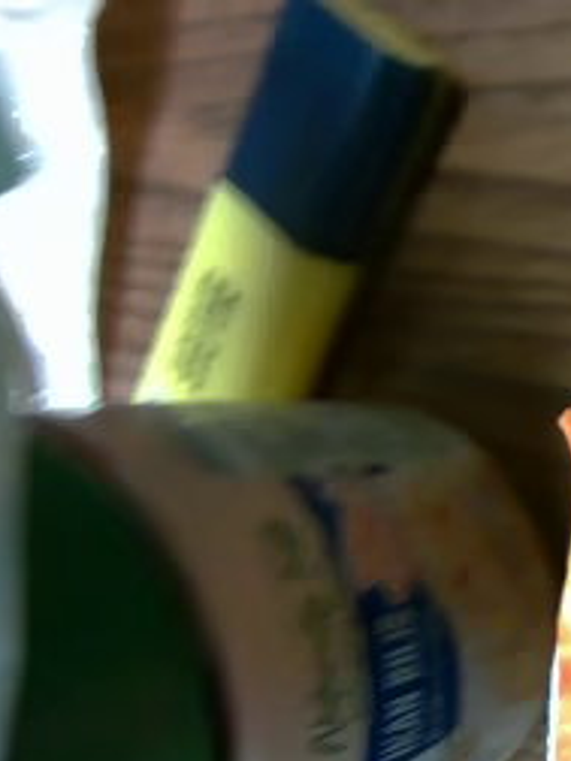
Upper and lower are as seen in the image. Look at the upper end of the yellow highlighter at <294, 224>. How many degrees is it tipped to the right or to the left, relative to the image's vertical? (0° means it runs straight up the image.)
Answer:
to the right by 27 degrees
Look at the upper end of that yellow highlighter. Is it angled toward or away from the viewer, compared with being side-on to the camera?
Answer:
toward the viewer
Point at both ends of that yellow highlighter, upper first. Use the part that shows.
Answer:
<398, 25> and <192, 422>
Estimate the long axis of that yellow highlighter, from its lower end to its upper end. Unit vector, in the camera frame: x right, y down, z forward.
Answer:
x=0.39, y=-0.77, z=-0.49
